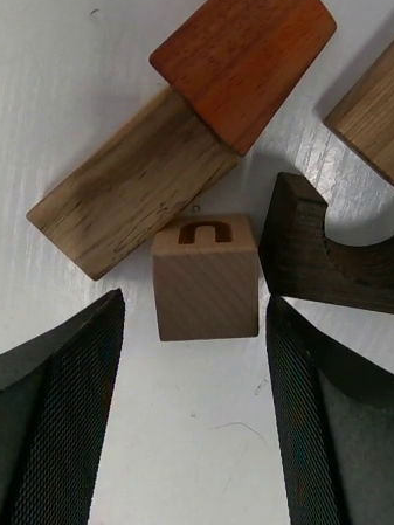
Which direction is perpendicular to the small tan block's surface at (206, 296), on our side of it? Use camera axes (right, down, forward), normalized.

x=-0.04, y=0.35, z=-0.94

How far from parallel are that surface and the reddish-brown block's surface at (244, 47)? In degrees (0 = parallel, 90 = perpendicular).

38°

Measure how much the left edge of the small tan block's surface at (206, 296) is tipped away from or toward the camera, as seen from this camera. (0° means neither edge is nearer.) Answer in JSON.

{"direction": "away", "degrees": 1}

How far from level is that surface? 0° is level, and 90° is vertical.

5°

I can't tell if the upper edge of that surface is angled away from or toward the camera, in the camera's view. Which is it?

Toward

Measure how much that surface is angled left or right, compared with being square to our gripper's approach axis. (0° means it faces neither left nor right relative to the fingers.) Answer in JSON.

{"direction": "none", "degrees": 0}

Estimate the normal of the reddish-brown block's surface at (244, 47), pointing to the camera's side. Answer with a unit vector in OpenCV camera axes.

x=0.39, y=-0.14, z=-0.91

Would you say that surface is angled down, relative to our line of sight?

No

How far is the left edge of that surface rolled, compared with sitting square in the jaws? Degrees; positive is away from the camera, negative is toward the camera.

-25

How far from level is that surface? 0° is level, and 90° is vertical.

41°

